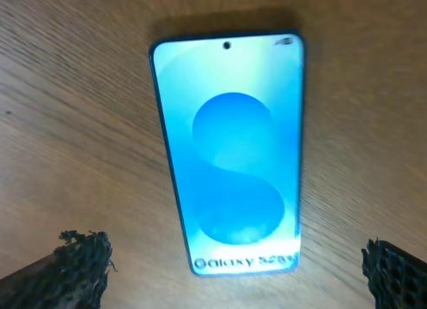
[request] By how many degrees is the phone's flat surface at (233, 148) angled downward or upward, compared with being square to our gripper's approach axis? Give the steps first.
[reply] Normal (right, down, forward): (-0.06, 0.42, -0.90)
Fingers: (0.10, -0.44, 0.89)
Result: upward by 1°
